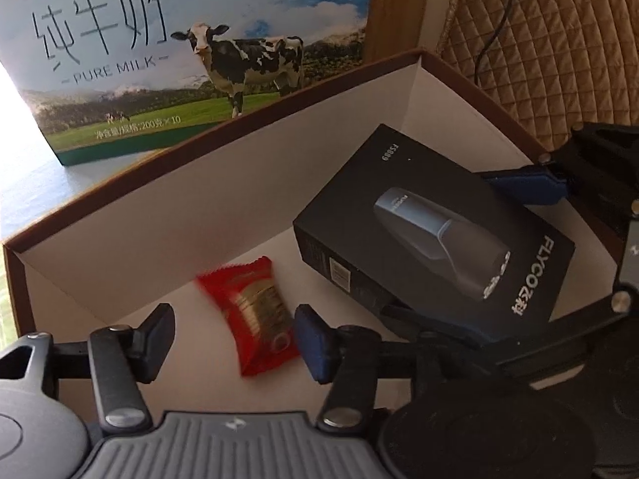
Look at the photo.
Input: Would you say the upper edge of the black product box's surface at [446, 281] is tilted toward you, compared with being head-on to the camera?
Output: No.
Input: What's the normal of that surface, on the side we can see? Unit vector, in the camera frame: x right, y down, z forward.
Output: x=-0.08, y=-0.42, z=-0.90
